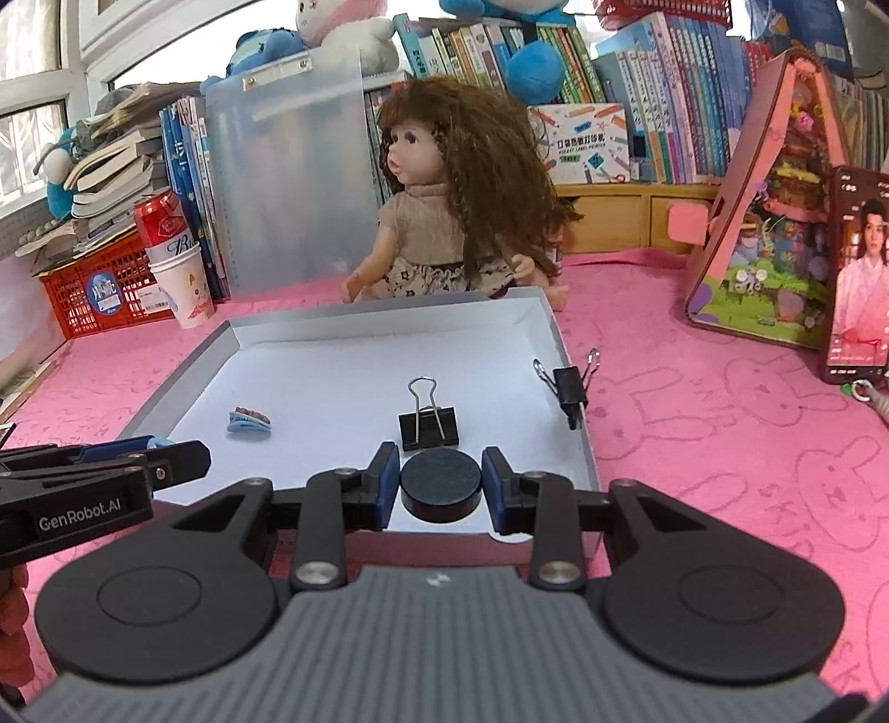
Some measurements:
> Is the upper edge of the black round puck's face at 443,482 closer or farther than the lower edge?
Farther
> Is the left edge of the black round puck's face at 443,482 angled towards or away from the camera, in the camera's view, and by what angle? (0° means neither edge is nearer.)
5 degrees away
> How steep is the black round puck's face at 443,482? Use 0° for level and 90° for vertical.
7 degrees
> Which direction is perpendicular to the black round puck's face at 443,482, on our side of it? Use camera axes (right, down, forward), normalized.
(-0.06, -0.89, -0.46)
